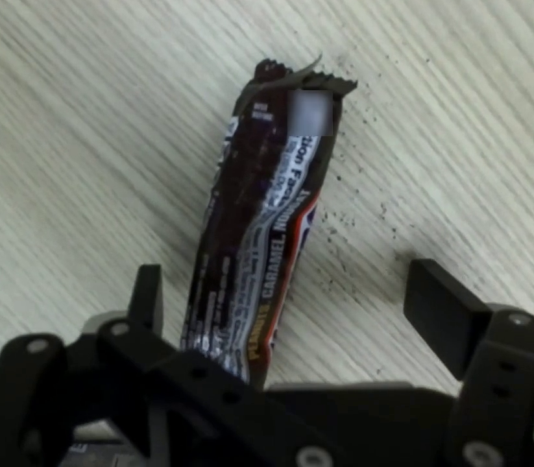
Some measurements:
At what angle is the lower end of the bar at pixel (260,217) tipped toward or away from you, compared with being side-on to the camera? 7° away from me
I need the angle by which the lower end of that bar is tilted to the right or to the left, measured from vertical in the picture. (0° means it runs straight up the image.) 15° to the left
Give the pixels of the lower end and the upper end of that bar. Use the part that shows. (216,375) and (305,53)
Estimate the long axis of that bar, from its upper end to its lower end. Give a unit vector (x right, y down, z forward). [-0.26, 0.96, 0.13]
